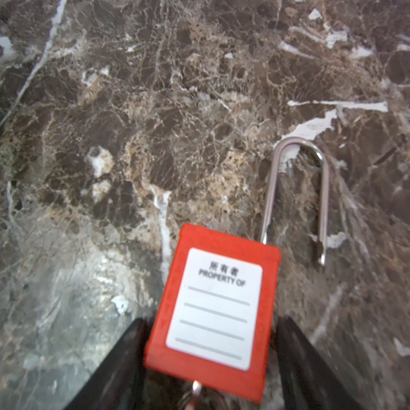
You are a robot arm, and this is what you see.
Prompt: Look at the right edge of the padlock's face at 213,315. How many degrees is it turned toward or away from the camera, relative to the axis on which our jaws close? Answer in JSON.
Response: {"direction": "none", "degrees": 0}

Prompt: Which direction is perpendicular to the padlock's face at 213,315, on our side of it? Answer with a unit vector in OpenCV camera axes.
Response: x=-0.01, y=-0.36, z=-0.93

